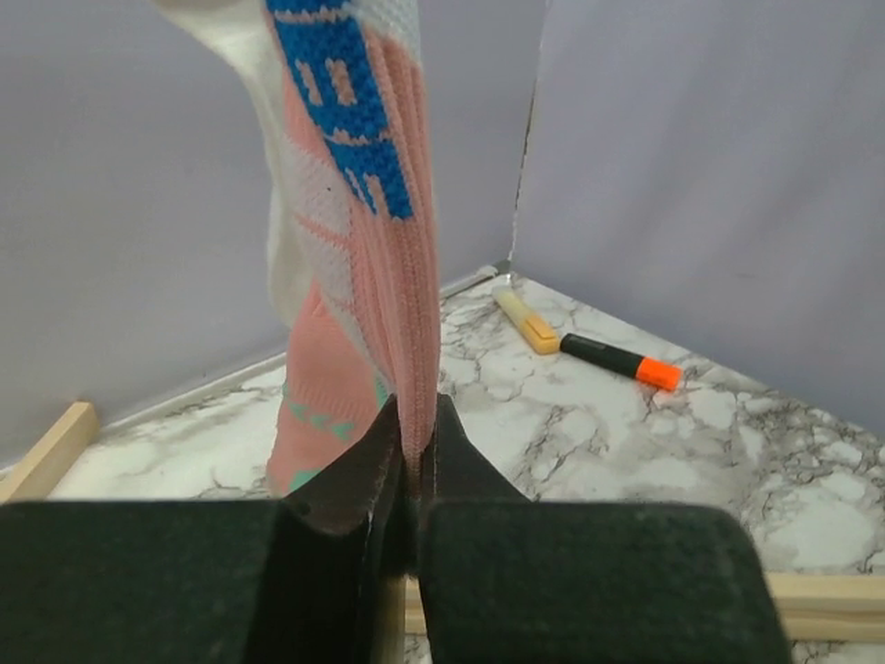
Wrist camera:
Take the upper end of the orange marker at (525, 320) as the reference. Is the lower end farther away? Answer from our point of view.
no
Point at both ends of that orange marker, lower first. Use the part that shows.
(554, 353) and (496, 287)
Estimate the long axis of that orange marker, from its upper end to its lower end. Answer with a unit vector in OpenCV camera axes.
(0.30, 0.50, -0.81)
